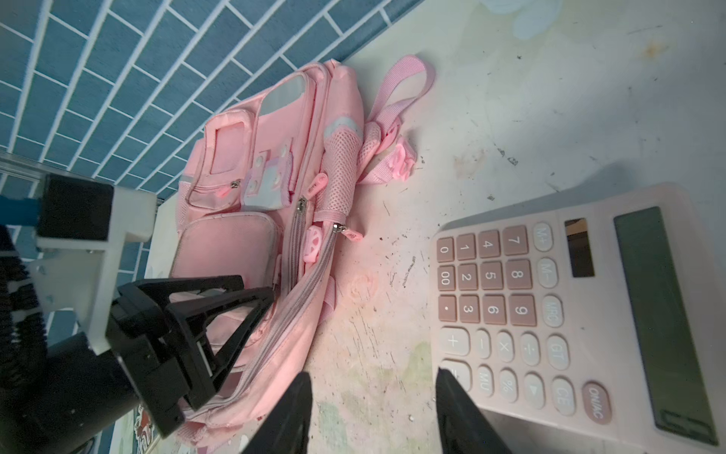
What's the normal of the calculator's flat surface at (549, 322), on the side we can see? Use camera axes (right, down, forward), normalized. [-0.68, -0.24, -0.69]
